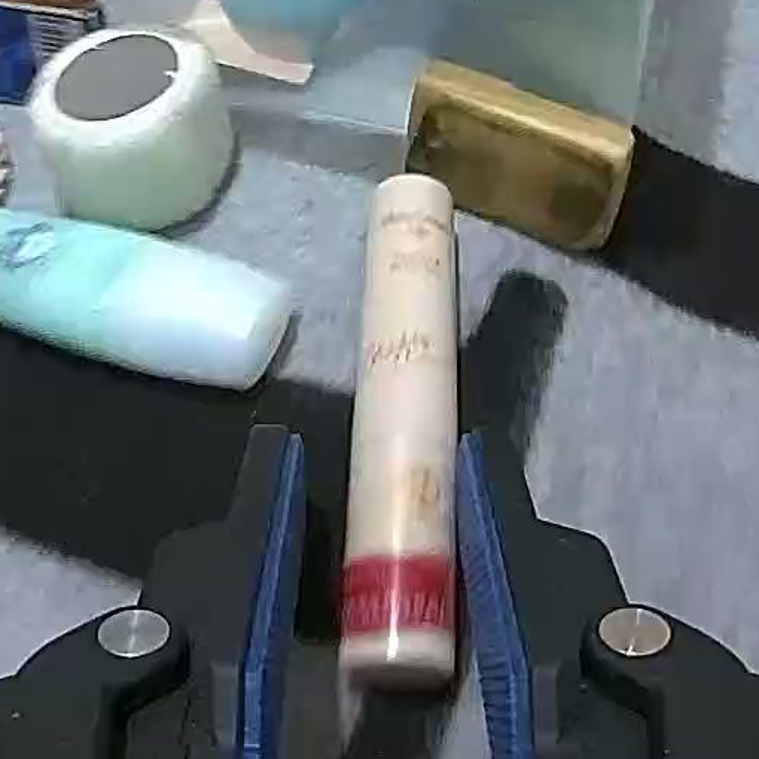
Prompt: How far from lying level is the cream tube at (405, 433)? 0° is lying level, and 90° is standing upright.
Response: 4°

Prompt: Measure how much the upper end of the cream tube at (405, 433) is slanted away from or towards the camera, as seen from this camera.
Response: away from the camera by 26°

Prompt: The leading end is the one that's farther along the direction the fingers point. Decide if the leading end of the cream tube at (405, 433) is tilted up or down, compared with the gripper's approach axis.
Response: up

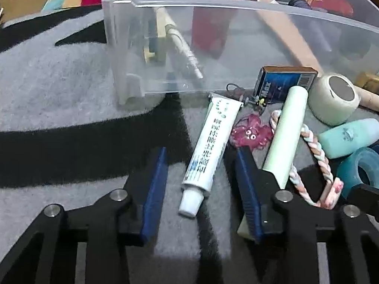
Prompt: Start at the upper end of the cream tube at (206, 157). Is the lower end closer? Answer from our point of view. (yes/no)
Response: yes

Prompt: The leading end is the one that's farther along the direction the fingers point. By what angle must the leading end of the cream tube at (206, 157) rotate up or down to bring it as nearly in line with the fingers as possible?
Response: turn it down by 31°

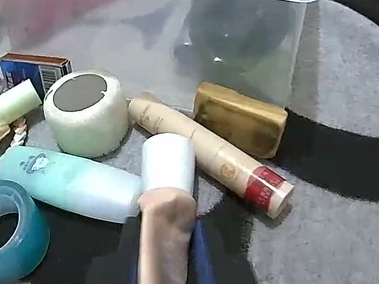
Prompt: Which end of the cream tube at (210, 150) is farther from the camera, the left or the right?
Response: the left end

